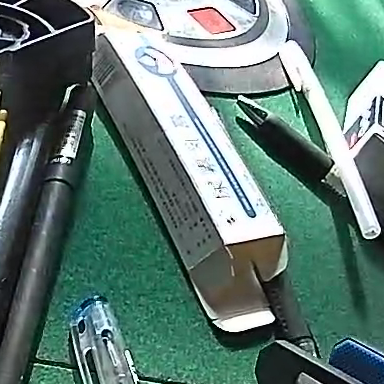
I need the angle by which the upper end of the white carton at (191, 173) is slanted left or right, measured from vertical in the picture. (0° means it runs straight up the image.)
28 deg left
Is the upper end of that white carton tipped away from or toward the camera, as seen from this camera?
Away
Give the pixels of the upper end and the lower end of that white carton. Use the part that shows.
(105, 26) and (266, 326)
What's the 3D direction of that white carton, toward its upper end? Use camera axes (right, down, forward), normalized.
[-0.42, -0.82, 0.39]
